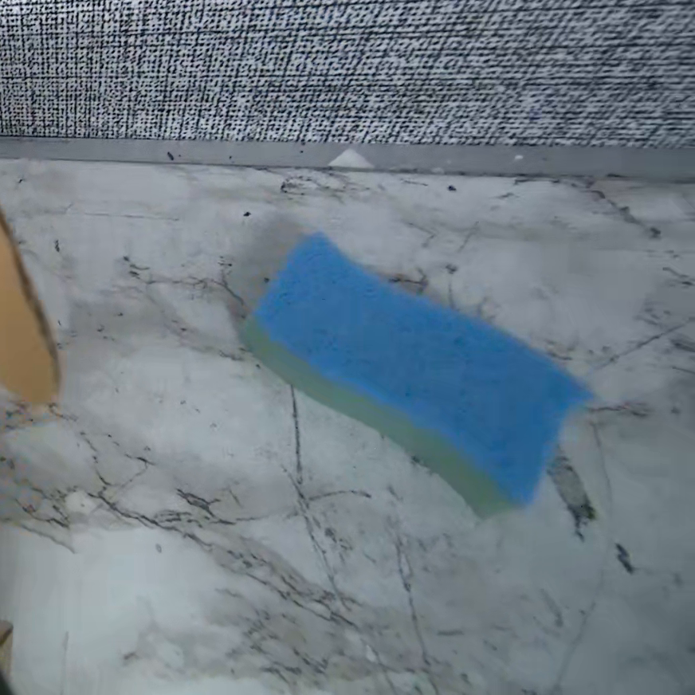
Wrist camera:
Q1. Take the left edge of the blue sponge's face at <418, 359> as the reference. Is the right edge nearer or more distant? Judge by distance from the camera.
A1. more distant

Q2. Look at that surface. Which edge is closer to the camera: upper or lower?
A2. lower

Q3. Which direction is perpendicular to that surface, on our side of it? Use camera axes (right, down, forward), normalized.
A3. x=0.32, y=-0.36, z=-0.88

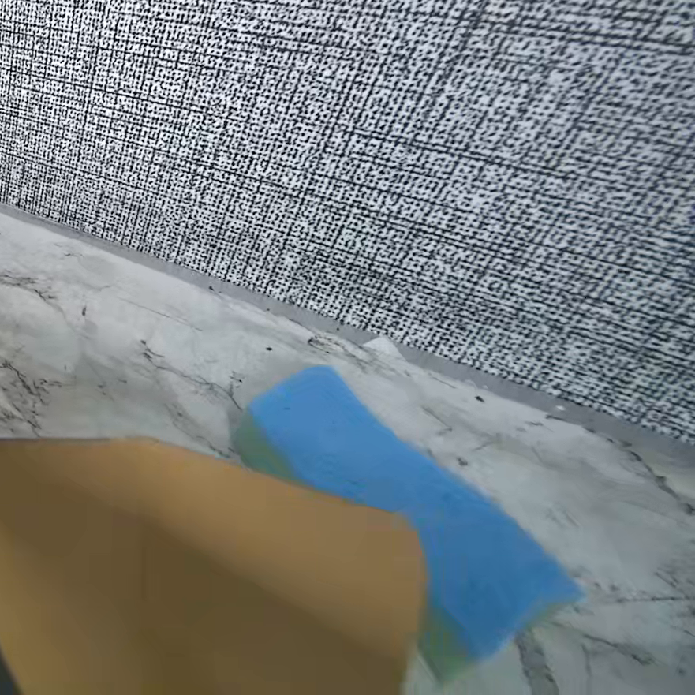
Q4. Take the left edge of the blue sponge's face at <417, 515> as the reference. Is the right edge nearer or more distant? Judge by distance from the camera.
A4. more distant

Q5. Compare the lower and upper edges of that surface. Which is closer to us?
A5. lower

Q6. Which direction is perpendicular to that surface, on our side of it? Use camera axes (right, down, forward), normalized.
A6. x=0.35, y=-0.65, z=-0.68

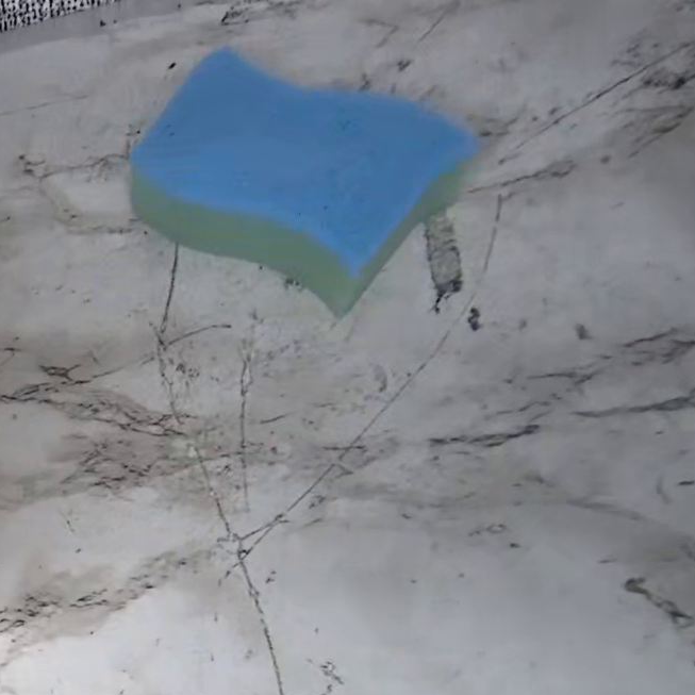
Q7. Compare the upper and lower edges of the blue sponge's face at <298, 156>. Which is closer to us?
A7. lower

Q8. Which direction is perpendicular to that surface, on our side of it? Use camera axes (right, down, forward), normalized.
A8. x=0.12, y=-0.48, z=-0.87

